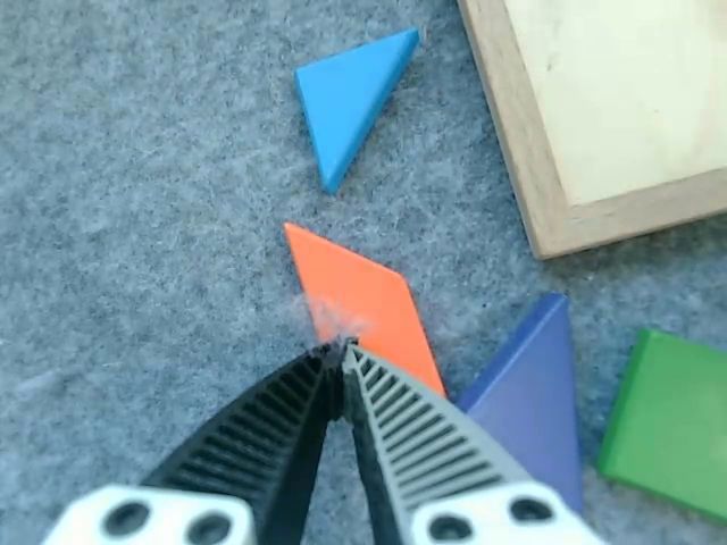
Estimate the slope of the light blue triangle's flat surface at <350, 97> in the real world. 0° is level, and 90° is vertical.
1°

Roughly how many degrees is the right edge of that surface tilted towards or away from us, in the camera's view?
11° towards us

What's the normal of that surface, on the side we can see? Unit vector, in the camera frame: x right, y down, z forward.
x=-0.15, y=-0.07, z=-0.99

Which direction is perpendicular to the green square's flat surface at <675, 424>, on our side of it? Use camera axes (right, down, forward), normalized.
x=-0.18, y=-0.10, z=-0.98

